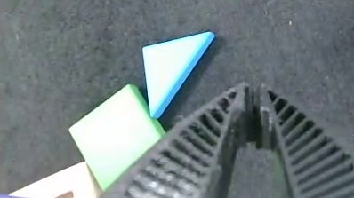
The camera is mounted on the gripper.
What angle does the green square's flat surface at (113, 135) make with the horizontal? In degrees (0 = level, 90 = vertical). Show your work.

Normal (right, down, forward): x=-0.38, y=-0.08, z=-0.92
Up: x=-0.37, y=-0.08, z=-0.92
Result: 1°

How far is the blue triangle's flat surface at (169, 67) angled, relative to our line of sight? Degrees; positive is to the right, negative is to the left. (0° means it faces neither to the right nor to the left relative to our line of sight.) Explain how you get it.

Normal (right, down, forward): x=-0.37, y=-0.07, z=-0.93
Result: -23

